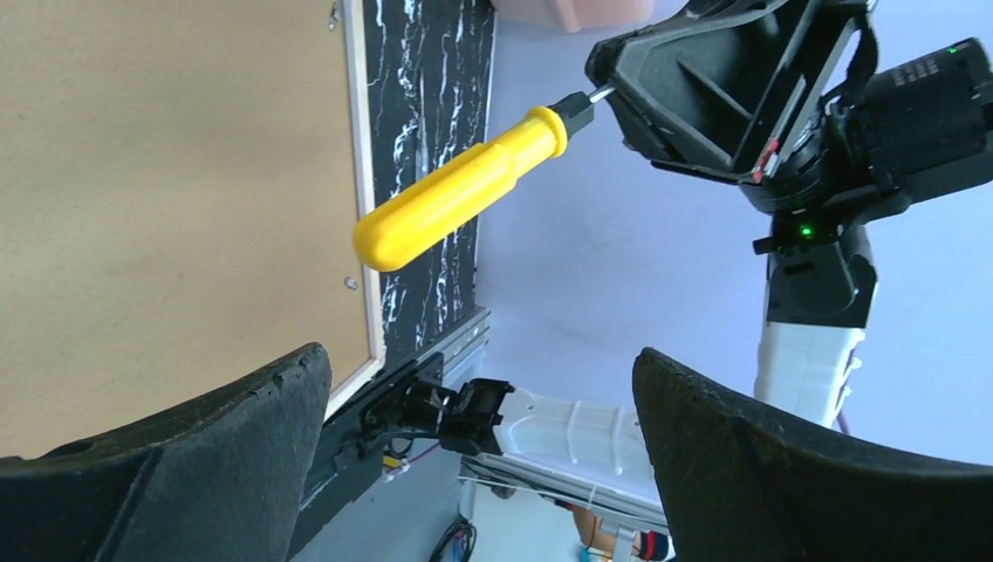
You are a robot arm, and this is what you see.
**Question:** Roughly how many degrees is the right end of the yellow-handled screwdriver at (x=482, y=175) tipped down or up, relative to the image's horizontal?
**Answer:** Up by 35 deg

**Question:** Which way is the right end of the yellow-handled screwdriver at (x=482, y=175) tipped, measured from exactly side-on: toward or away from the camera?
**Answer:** Away

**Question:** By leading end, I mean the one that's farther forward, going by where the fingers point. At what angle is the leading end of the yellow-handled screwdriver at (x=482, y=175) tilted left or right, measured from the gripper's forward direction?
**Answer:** Right by 47 deg

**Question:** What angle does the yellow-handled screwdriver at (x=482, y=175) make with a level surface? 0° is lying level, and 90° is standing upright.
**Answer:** 27 deg

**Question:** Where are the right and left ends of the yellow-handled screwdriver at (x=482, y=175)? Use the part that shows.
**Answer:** (x=612, y=86) and (x=360, y=259)

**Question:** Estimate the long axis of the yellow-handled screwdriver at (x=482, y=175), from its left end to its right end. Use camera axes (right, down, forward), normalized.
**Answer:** x=0.72, y=-0.58, z=0.39

